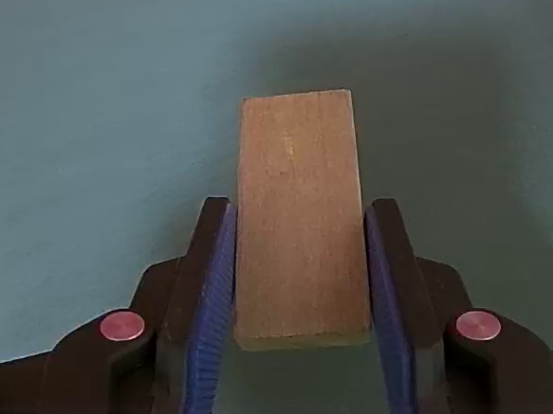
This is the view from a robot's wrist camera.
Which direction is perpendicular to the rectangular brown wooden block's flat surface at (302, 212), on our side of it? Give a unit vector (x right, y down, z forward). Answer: [-0.12, -0.41, -0.91]
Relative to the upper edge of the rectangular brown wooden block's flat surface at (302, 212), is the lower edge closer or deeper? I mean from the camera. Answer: Closer
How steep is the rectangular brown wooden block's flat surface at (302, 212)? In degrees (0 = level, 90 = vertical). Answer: 9 degrees
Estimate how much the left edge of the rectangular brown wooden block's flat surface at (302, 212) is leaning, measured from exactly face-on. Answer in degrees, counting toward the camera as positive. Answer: -5
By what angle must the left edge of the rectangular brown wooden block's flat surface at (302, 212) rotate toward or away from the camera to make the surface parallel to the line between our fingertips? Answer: Turn it toward the camera by 5 degrees
